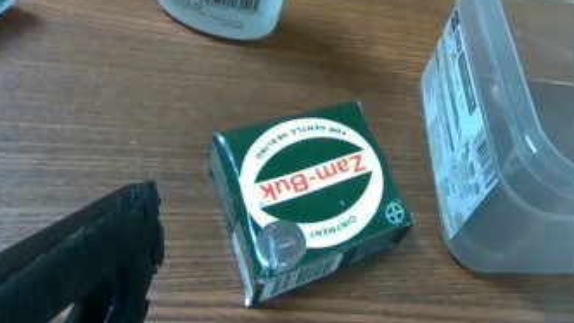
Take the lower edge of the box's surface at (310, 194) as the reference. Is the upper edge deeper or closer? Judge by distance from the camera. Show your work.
Normal (right, down, forward): (0.10, -0.44, -0.89)
Result: Deeper
